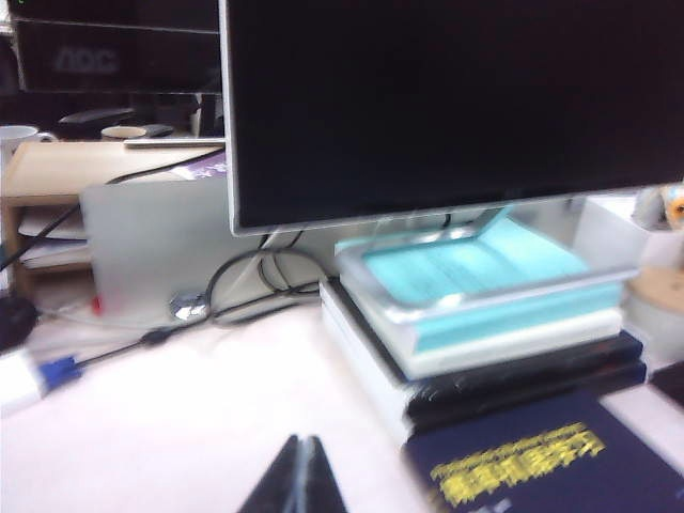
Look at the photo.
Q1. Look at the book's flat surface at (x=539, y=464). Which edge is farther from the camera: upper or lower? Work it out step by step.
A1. Normal (right, down, forward): (0.07, -0.87, -0.48)
Result: Upper

